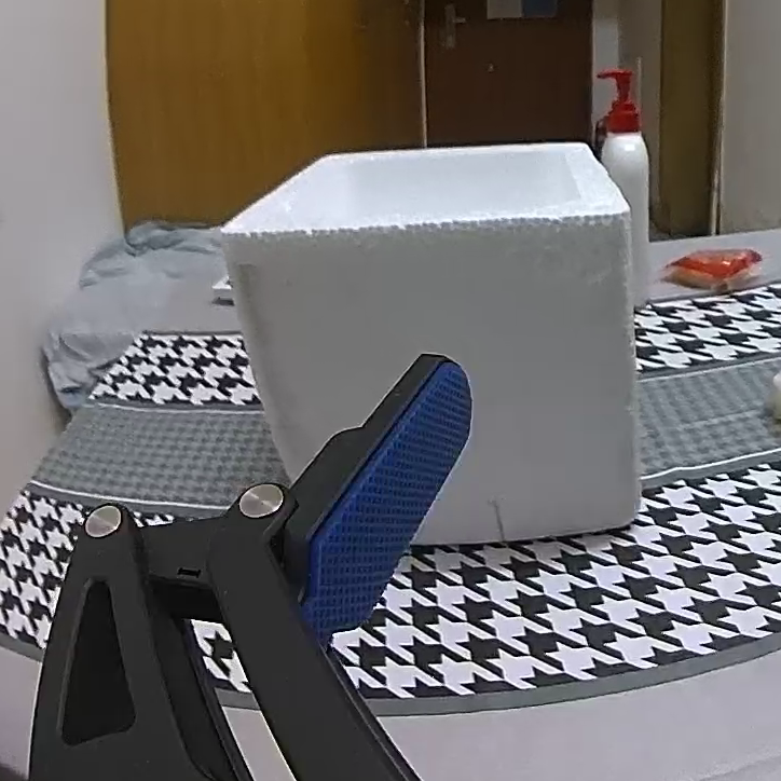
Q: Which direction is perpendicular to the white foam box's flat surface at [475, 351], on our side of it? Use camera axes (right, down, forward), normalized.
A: (-0.16, 0.50, -0.85)
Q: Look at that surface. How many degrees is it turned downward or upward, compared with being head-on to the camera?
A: downward by 27°
